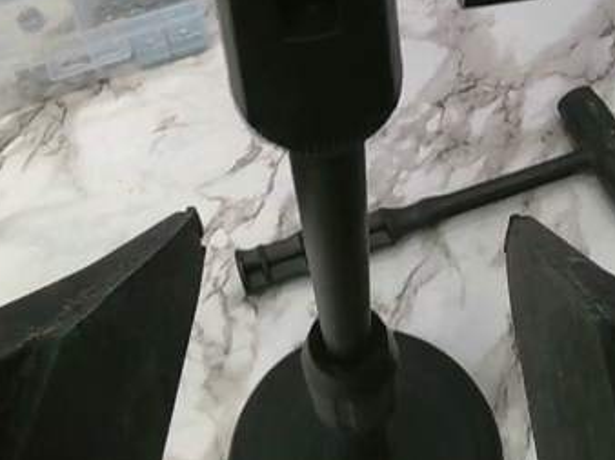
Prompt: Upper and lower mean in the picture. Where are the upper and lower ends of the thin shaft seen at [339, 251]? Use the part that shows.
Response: [330, 147] and [349, 359]

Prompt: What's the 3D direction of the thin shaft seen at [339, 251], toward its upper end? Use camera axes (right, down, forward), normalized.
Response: [-0.08, -0.50, -0.86]

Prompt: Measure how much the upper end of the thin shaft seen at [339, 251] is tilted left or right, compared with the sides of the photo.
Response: left by 5 degrees

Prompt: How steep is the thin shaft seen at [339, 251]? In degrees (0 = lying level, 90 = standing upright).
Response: 87 degrees

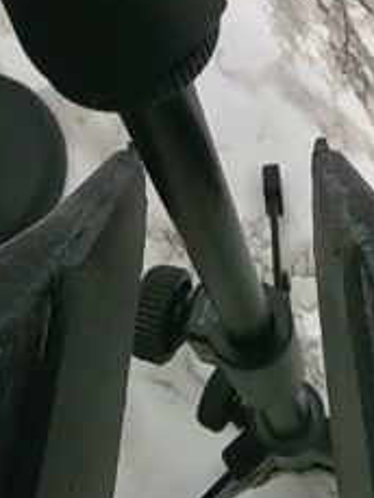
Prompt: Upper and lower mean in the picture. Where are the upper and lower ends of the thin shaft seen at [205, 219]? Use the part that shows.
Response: [159, 100] and [252, 342]

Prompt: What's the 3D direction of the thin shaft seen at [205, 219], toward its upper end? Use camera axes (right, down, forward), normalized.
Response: [-0.18, -0.38, -0.91]

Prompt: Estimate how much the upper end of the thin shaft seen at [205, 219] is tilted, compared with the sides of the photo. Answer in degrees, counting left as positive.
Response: 21

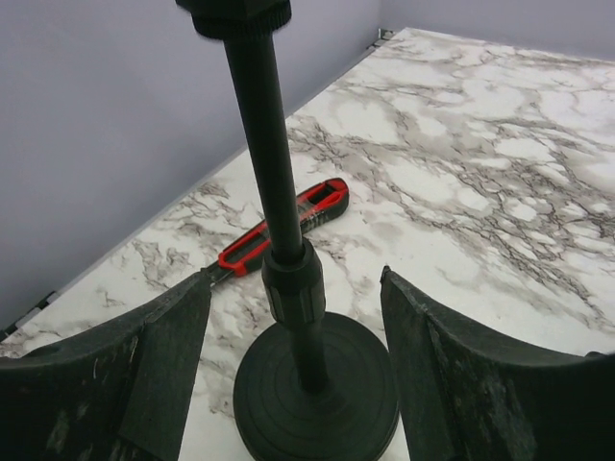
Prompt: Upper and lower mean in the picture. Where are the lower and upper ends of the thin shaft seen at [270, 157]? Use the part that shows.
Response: [291, 263] and [246, 38]

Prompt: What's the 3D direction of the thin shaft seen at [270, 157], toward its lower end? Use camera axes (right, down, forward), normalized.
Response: [0.09, 0.67, 0.74]

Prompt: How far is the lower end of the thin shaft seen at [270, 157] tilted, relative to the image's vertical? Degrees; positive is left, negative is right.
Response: -11

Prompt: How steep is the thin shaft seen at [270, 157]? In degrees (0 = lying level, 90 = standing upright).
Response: 90 degrees

